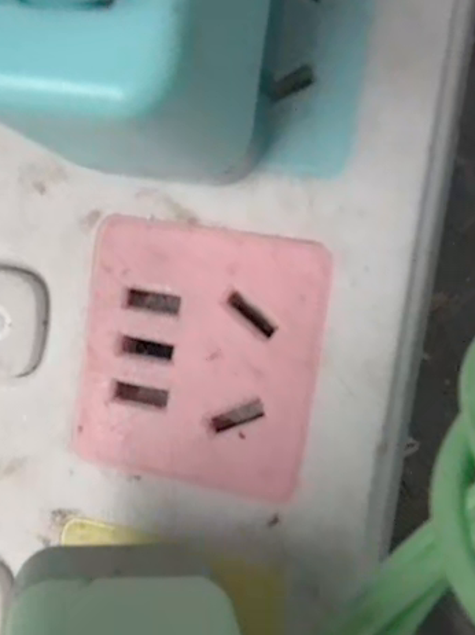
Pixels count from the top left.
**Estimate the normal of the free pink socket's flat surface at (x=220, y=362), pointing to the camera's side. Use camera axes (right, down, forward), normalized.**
[-0.20, 0.04, -0.98]

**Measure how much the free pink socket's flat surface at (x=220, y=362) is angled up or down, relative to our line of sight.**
down by 5°

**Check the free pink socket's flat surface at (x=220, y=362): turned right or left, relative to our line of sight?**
left

